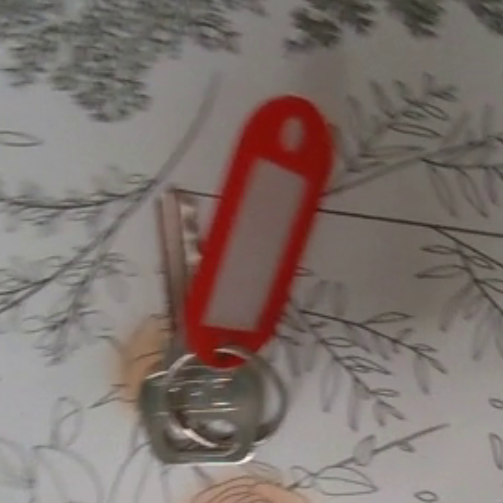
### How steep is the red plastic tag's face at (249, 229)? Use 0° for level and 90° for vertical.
55 degrees.

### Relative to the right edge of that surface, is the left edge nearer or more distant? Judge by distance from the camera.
Nearer.

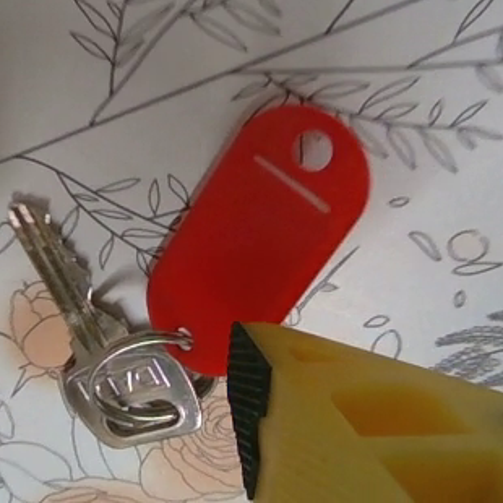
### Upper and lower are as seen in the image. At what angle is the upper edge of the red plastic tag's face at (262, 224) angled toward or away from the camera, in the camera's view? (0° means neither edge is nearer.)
Toward the camera by 20 degrees.

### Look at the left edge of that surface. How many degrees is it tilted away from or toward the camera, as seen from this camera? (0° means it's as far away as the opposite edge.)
0 degrees.

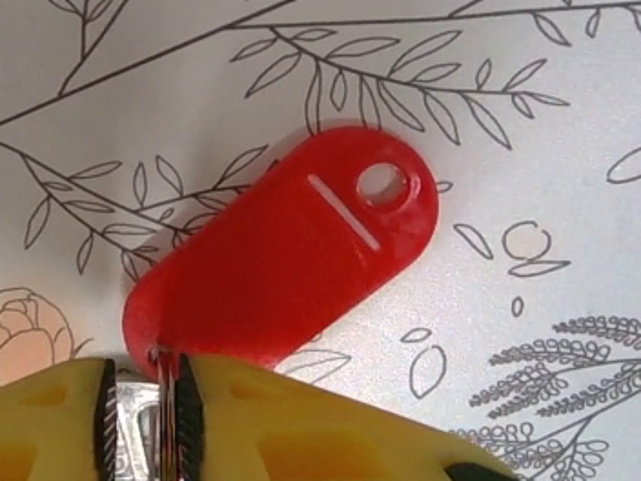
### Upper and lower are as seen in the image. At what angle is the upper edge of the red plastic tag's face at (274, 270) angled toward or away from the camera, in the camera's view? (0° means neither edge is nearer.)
Toward the camera by 28 degrees.

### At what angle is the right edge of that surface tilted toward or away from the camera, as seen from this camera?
Away from the camera by 1 degree.

